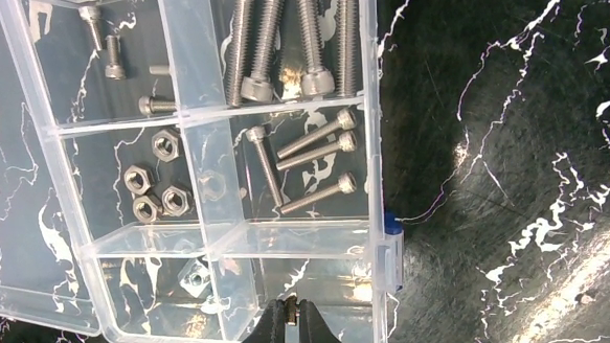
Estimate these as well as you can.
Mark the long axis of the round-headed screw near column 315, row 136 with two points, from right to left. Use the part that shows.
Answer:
column 354, row 115 and column 277, row 156
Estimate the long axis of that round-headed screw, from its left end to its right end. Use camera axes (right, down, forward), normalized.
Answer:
x=0.85, y=-0.41, z=-0.35
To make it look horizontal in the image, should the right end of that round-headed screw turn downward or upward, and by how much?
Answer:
Turn it 28° down.
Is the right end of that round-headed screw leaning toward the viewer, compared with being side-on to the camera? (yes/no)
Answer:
Yes.
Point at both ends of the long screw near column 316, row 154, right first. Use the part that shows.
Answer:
column 355, row 139 and column 277, row 168
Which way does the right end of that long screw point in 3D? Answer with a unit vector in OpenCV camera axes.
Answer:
x=0.88, y=-0.30, z=-0.35
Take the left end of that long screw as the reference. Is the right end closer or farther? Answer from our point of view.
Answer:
Closer.
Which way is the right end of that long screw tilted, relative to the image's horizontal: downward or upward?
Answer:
Up.
